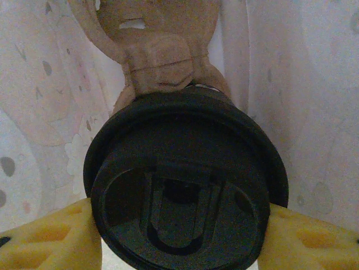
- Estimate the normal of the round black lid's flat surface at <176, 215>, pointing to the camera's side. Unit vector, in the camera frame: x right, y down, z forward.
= (-0.07, 0.35, -0.94)
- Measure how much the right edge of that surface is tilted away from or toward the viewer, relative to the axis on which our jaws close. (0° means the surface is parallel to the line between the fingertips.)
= toward the viewer by 4°
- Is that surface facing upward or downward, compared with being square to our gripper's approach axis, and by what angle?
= upward by 6°
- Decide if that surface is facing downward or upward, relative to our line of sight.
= downward
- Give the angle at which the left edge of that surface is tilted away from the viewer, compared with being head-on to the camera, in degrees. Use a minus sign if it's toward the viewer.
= 6
